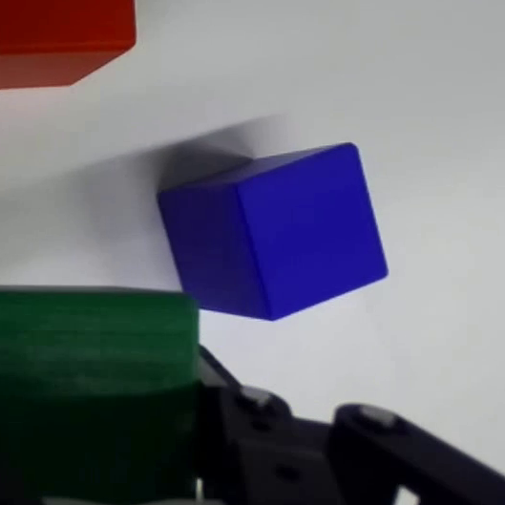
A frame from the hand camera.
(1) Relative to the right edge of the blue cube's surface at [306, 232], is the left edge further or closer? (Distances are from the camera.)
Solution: Closer
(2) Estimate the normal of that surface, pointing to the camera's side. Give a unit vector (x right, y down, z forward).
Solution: x=0.61, y=0.01, z=-0.79
